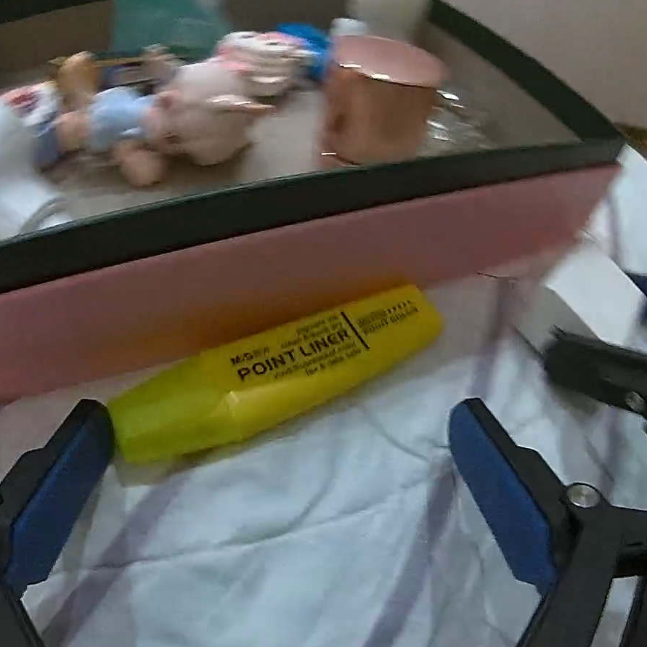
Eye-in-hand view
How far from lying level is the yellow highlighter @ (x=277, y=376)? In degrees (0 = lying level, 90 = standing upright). 2 degrees
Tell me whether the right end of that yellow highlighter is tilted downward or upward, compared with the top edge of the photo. upward
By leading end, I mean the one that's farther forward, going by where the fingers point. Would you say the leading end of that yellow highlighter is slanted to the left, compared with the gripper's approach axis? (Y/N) N
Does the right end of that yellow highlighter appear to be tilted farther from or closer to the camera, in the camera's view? farther from the camera
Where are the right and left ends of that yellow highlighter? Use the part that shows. (x=434, y=305) and (x=116, y=439)
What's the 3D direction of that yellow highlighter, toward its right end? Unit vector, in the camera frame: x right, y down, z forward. x=0.84, y=-0.34, z=0.42
